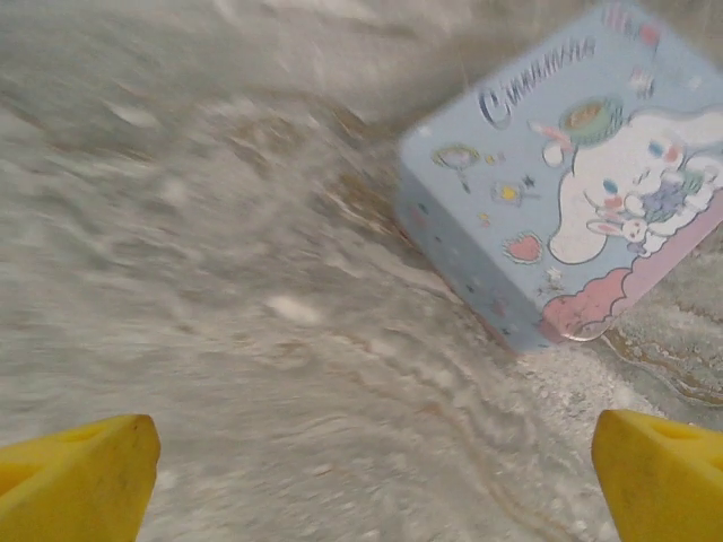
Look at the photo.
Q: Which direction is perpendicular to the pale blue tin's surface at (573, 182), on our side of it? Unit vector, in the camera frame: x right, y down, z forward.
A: (0.02, -0.29, -0.96)
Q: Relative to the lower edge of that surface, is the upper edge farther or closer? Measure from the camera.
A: Farther
